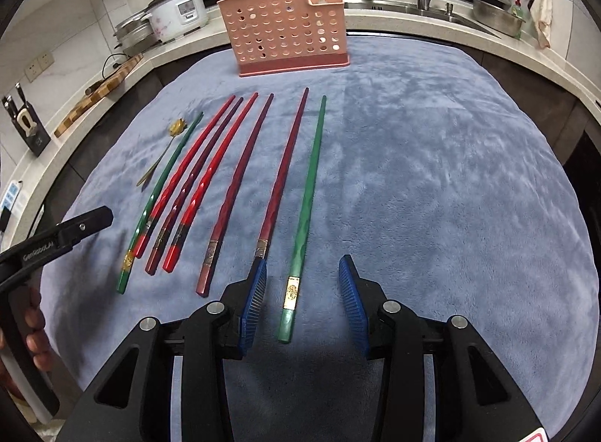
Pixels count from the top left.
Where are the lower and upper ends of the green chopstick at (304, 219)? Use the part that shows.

(283, 342) and (324, 95)

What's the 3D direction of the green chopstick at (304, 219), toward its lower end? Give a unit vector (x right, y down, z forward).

[-0.15, 0.85, -0.50]

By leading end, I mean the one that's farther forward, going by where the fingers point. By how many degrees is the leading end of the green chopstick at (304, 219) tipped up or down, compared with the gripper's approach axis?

Up by 41°

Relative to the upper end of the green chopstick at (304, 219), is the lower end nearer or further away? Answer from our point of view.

Nearer

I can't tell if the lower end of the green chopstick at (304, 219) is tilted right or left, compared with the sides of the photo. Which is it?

Left

